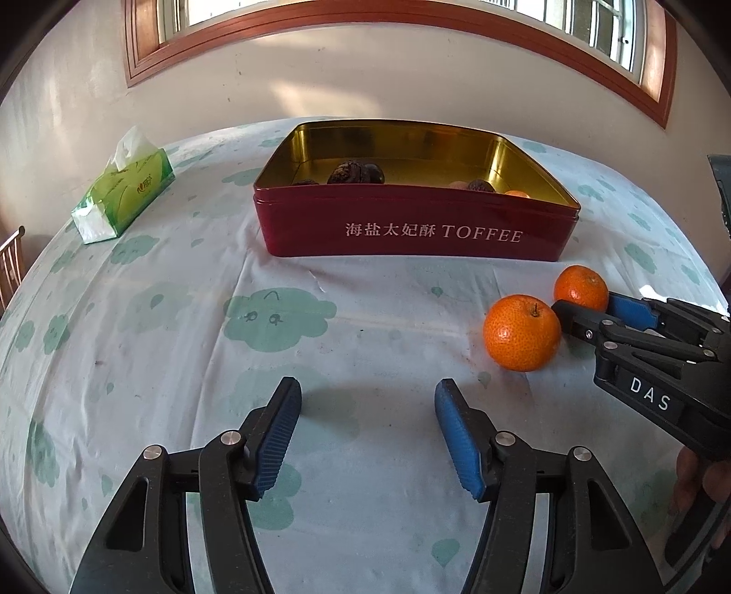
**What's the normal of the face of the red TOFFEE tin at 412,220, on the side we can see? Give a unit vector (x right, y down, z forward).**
[0.02, 0.73, -0.68]

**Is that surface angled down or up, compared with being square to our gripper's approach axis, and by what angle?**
down by 34 degrees

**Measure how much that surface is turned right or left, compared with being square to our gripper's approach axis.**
right by 1 degree

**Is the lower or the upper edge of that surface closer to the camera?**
the upper edge

